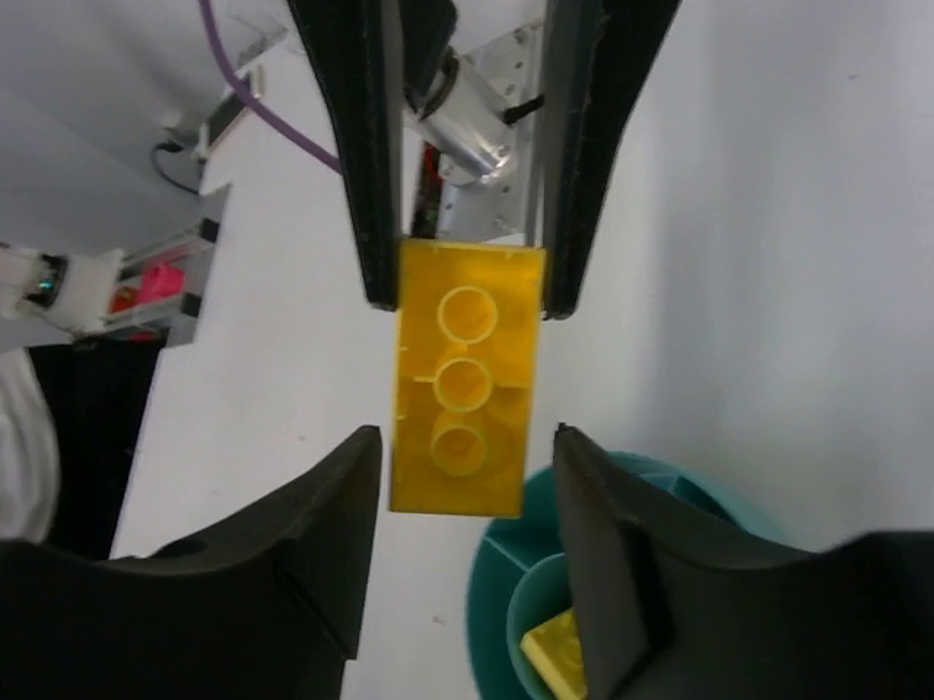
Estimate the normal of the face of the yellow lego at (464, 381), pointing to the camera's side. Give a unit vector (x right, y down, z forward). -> [0.01, 0.21, -0.98]
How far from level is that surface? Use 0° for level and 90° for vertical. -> 48°
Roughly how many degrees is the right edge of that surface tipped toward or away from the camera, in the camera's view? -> 0°
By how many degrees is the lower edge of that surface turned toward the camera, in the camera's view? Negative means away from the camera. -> -15
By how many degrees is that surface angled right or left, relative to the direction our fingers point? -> 1° right
